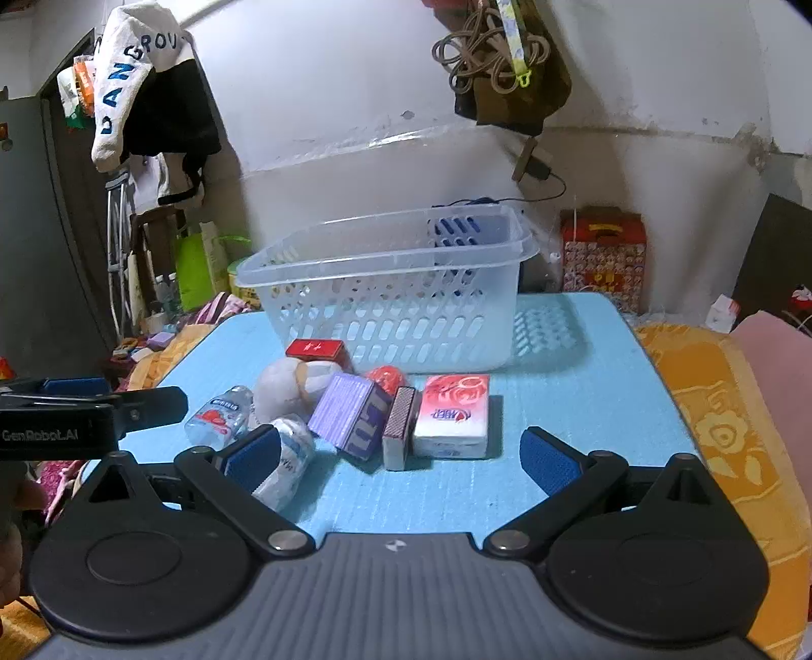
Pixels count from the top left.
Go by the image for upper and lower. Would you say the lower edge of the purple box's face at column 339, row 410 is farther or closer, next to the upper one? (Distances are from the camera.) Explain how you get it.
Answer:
Normal (right, down, forward): x=-0.37, y=-0.54, z=-0.76
Result: Closer
